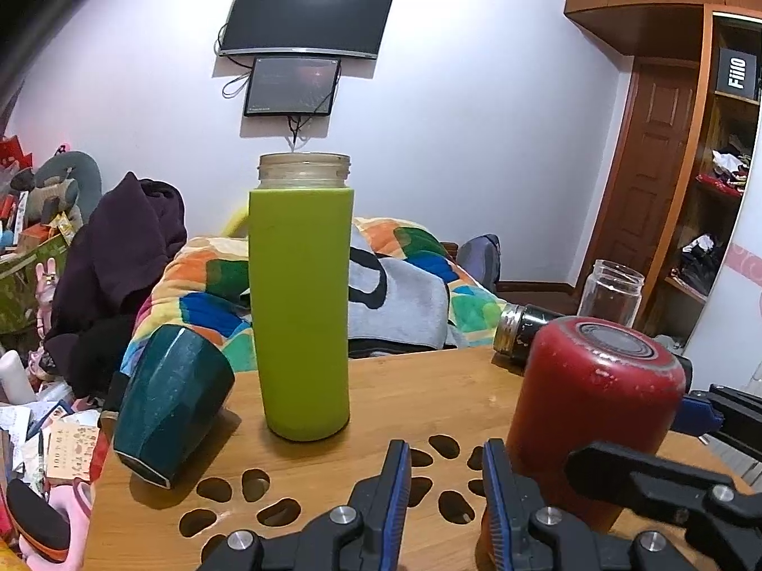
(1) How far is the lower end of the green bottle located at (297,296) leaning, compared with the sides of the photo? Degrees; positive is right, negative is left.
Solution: 1
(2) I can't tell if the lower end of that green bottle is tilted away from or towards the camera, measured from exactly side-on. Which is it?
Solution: away from the camera
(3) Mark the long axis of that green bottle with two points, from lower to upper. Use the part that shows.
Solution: (309,441) and (304,153)
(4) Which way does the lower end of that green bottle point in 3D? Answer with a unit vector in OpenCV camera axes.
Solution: [-0.07, 0.95, 0.31]
